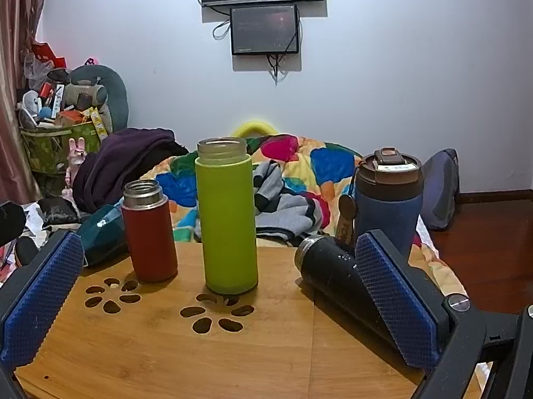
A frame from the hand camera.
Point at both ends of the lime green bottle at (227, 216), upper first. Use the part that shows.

(221, 137) and (232, 294)

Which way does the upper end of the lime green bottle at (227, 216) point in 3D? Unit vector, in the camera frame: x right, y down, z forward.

[-0.04, -0.94, -0.35]

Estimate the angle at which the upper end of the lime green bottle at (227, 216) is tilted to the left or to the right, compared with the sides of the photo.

Left by 4°.

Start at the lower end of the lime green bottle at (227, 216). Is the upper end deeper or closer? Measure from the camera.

Closer.

